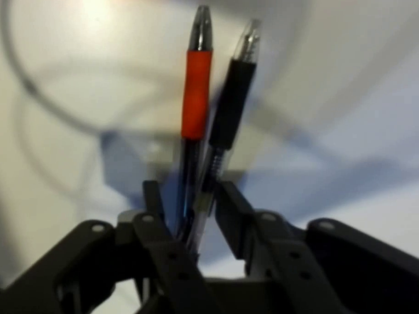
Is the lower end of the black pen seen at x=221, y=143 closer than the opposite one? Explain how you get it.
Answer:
Ends: lower x=189, y=254; upper x=256, y=20
Axis, upper to lower (right, down, forward): x=-0.24, y=0.92, z=0.31
Result: No
